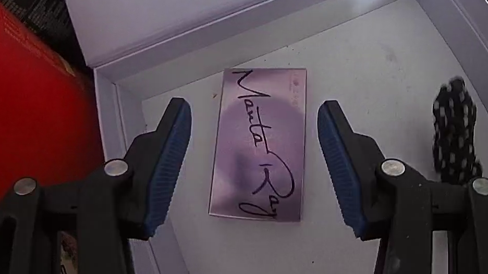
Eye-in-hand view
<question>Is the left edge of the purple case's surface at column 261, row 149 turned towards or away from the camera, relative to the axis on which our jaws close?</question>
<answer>Away.</answer>
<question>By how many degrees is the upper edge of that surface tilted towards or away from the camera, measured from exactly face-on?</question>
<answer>8 degrees away.</answer>
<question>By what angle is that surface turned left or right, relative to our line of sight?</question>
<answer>6 degrees left.</answer>
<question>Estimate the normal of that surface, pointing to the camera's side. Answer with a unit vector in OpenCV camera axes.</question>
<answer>(-0.15, -0.17, -0.97)</answer>
